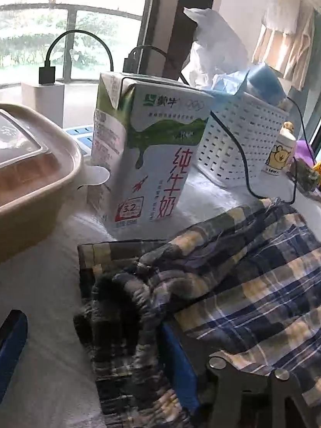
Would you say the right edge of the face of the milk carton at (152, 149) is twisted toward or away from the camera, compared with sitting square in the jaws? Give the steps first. Normal (right, down, forward): [0.55, 0.63, -0.54]
Line between the fingertips: [0.95, 0.03, 0.31]
Result: away
